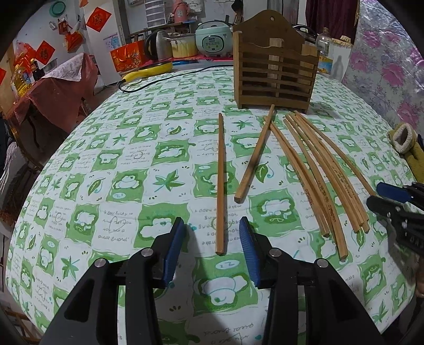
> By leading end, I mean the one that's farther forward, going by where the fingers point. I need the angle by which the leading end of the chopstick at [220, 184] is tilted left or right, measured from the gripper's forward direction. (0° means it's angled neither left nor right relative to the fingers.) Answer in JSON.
{"direction": "right", "degrees": 3}
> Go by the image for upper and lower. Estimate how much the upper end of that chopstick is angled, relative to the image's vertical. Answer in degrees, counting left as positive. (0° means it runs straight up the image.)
-1
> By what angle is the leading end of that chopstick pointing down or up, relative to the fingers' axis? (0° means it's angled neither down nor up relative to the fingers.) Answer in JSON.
{"direction": "up", "degrees": 34}
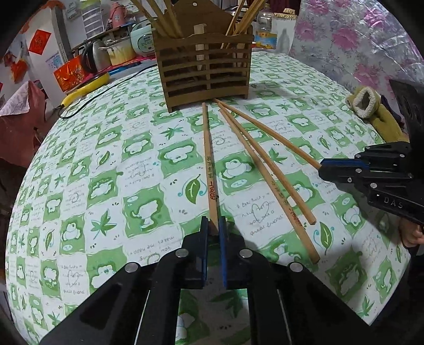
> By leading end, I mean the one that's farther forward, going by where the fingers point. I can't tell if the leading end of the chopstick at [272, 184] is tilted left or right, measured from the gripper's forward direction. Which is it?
Left
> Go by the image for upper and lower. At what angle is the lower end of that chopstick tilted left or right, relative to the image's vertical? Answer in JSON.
{"direction": "right", "degrees": 32}
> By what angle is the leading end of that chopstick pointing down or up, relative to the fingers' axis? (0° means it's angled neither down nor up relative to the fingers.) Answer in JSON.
{"direction": "up", "degrees": 38}
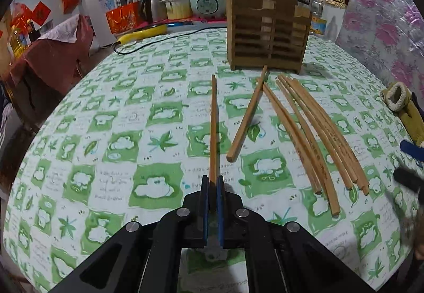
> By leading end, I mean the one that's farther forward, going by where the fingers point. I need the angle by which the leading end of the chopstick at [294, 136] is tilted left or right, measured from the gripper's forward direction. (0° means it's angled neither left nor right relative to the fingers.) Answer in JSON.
{"direction": "left", "degrees": 7}
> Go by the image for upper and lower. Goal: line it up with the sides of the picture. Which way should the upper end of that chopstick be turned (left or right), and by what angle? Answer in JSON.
{"turn": "right", "degrees": 27}
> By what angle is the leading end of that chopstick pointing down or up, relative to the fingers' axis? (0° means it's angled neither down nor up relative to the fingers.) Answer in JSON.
{"direction": "up", "degrees": 34}
